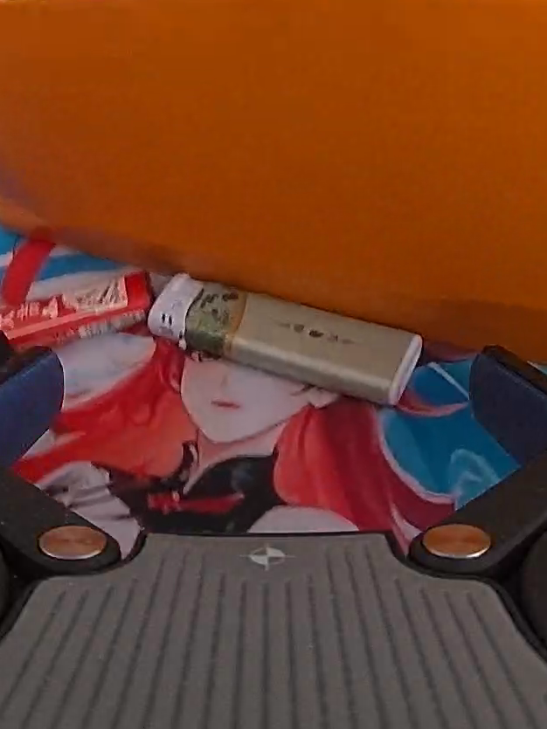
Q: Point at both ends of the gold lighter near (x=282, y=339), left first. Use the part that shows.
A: (x=152, y=300) and (x=414, y=375)
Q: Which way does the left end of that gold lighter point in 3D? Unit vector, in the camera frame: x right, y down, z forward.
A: [-0.88, -0.28, 0.39]
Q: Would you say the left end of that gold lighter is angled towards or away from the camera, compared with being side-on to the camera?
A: Away
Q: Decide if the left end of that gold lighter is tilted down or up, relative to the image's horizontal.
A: Up
